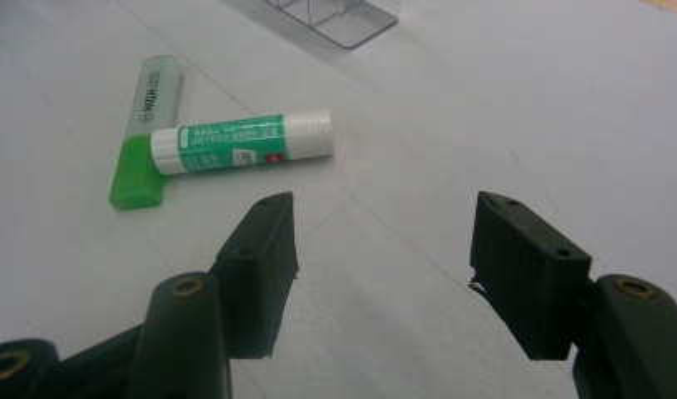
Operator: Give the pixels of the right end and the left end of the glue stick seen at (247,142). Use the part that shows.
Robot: (331,129) and (152,155)
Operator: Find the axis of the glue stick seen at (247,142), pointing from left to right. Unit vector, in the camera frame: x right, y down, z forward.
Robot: [0.99, -0.15, 0.02]
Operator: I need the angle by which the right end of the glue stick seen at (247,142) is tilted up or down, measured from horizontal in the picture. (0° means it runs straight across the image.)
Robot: up by 8 degrees
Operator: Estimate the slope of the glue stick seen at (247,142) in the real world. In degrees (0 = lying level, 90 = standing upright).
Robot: 0 degrees
